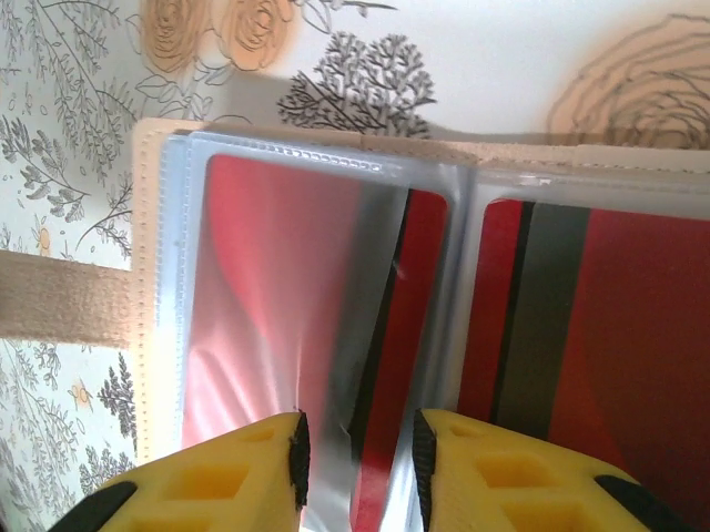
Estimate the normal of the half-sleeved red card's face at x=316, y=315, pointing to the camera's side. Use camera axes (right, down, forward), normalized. x=-0.46, y=0.13, z=-0.88
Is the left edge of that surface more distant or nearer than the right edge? more distant
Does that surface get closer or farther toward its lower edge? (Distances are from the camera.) farther
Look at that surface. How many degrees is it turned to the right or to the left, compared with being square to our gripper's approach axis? left by 29°
